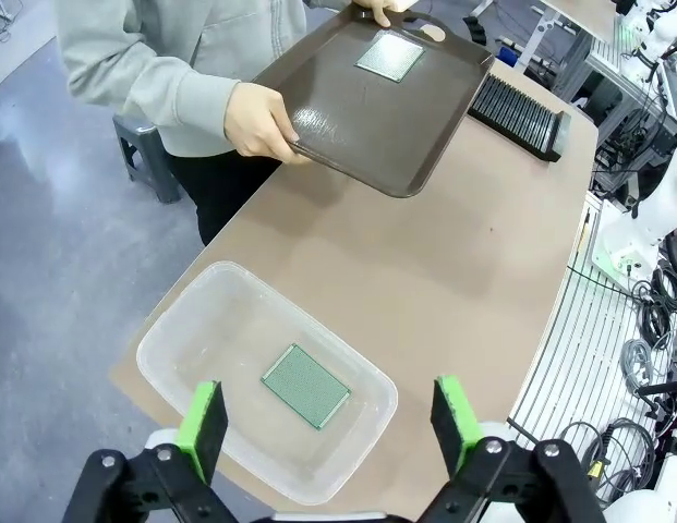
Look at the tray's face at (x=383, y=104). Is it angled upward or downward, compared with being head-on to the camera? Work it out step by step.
Normal (right, down, forward): [0.01, -0.41, -0.91]
Result: up
